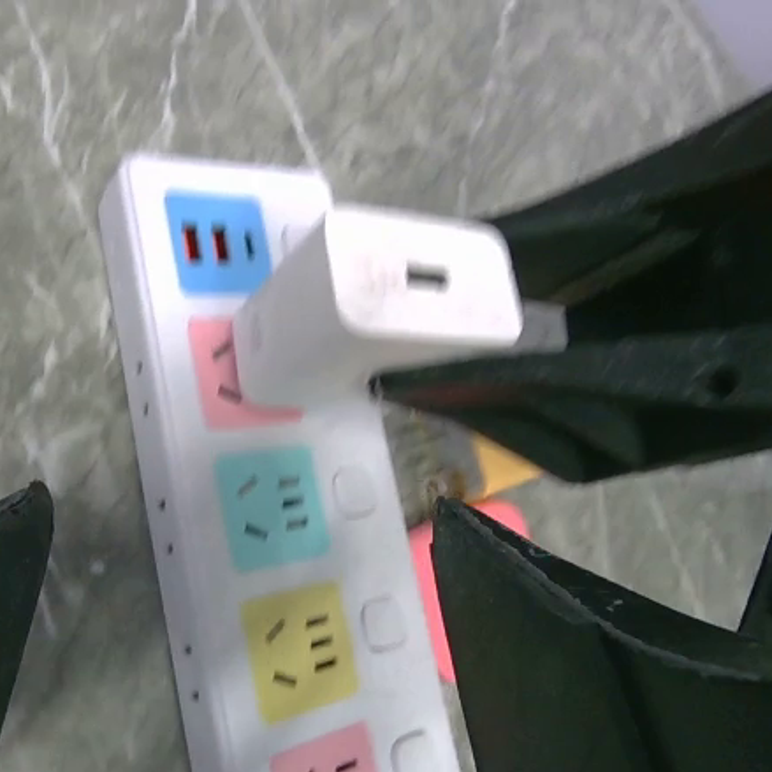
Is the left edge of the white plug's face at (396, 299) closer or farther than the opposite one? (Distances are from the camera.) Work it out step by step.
Normal (right, down, forward): x=0.54, y=-0.31, z=-0.78
Result: Closer.
